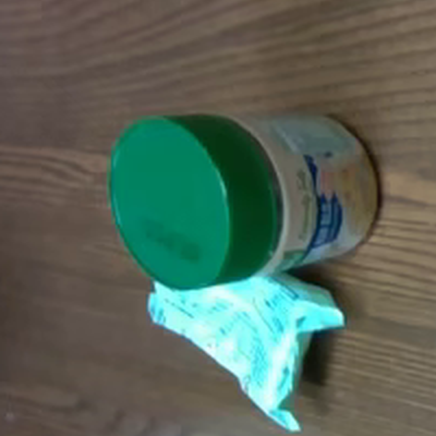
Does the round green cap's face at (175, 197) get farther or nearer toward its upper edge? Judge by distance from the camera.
Nearer.
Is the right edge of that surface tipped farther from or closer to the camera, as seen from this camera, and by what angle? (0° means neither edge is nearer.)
Closer to the camera by 50°.
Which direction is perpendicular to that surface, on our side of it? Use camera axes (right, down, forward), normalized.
(-0.73, 0.15, -0.67)
